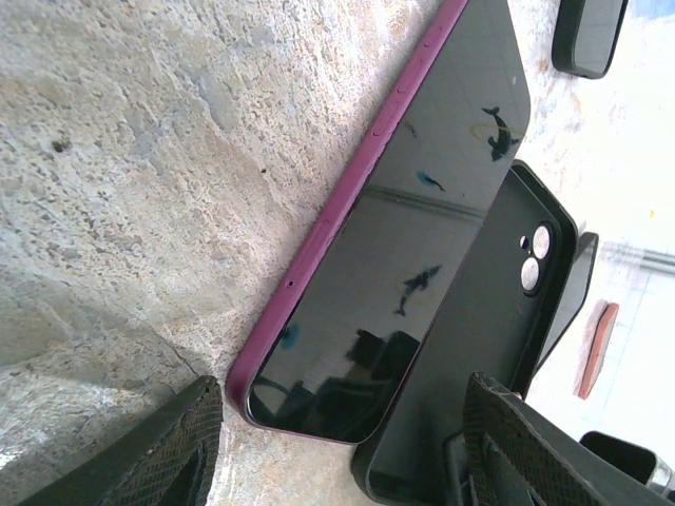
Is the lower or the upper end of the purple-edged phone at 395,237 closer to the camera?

lower

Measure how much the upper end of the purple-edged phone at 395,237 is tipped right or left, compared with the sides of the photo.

28° right

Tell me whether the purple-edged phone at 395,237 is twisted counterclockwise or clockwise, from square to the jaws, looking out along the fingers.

clockwise

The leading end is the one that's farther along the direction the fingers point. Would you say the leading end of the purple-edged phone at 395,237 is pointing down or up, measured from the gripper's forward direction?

up

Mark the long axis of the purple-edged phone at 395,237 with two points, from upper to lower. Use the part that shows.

516,7 and 286,444

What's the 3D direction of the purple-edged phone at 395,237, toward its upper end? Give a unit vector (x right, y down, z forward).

(0.47, -0.87, 0.16)

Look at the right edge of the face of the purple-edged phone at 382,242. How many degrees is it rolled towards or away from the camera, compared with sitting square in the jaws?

45° away

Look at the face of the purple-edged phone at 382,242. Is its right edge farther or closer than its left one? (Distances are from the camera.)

farther

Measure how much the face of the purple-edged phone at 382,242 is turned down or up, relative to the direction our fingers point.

4° up

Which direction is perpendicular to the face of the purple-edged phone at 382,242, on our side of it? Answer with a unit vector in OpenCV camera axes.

(0.71, 0.27, -0.65)

